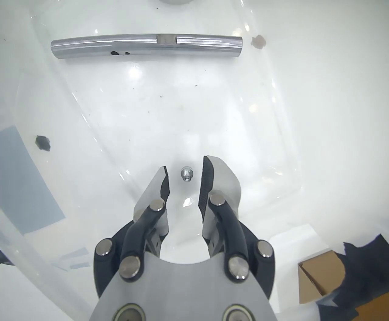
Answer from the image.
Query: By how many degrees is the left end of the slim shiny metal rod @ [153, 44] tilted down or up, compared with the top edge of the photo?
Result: 1° down
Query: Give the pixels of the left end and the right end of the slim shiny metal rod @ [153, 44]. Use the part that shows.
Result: [51, 50] and [242, 47]
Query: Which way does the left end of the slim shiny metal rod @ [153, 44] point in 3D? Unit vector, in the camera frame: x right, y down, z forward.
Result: x=-1.00, y=0.03, z=-0.08
